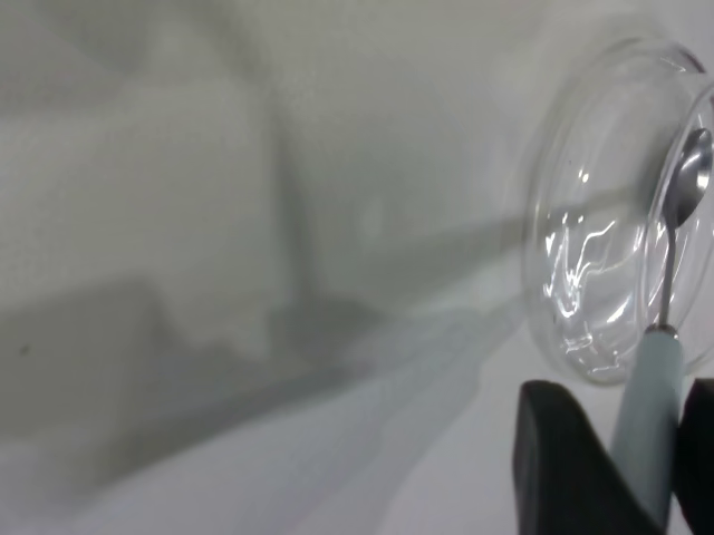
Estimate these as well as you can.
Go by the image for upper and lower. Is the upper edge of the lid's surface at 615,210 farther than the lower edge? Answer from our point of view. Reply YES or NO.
NO
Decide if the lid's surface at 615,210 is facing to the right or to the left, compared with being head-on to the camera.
to the right
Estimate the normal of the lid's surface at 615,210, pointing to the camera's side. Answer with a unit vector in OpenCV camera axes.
x=0.65, y=0.20, z=-0.73
